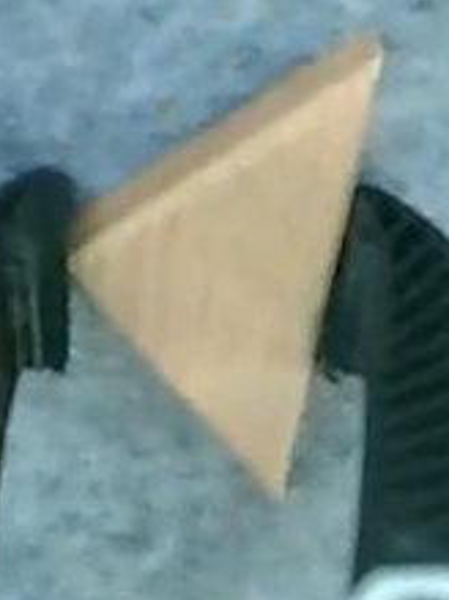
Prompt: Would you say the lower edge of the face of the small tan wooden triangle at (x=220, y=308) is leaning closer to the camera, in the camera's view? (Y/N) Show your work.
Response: Normal (right, down, forward): [-0.01, 0.61, -0.79]
Result: N

